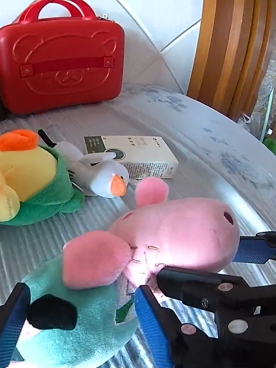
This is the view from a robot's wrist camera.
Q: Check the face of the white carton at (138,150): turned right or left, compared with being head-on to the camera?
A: Right
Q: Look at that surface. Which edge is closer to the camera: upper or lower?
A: The lower edge
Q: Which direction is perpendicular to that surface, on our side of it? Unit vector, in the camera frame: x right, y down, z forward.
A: [0.21, -0.72, -0.67]
